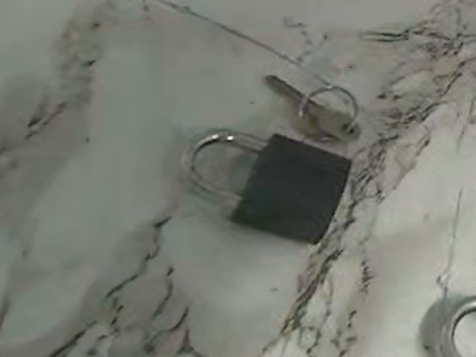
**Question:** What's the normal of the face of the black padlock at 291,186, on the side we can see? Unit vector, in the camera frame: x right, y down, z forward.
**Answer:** x=0.20, y=-0.50, z=-0.84

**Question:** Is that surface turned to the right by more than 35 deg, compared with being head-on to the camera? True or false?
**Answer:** false

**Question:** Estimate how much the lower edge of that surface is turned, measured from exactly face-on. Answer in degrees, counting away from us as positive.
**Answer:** -30

